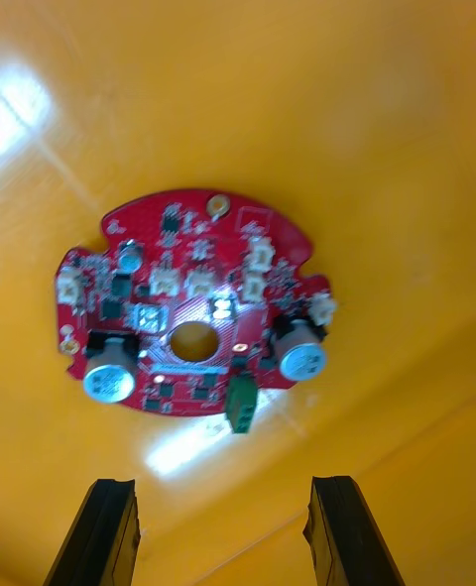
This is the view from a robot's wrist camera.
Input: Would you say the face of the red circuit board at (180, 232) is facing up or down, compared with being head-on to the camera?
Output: Down
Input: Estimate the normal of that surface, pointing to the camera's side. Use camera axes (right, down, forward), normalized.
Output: x=0.14, y=0.47, z=-0.87
